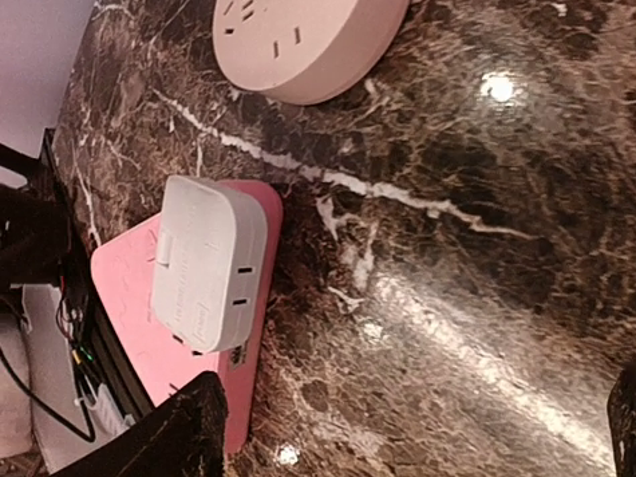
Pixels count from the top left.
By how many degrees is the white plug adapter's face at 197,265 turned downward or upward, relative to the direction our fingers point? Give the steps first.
Normal (right, down, forward): x=-0.63, y=0.01, z=-0.78
Fingers: x=0.19, y=-0.56, z=0.81
Result: up by 33 degrees
